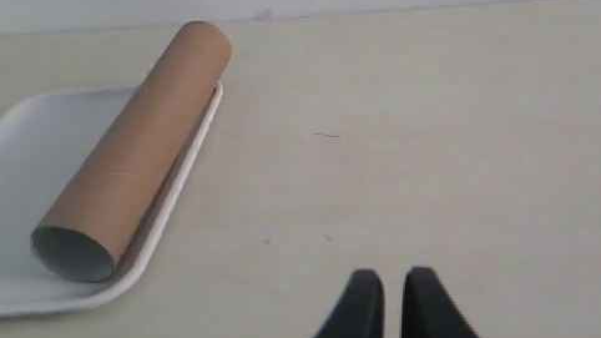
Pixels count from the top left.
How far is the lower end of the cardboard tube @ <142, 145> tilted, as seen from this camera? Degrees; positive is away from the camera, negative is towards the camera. -46
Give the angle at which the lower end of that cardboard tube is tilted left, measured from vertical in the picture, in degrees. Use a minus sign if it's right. 33
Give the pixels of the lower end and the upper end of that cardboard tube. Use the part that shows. <59, 273> and <217, 27>
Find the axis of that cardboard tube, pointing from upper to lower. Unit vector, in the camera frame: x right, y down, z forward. [-0.20, 0.65, -0.73]
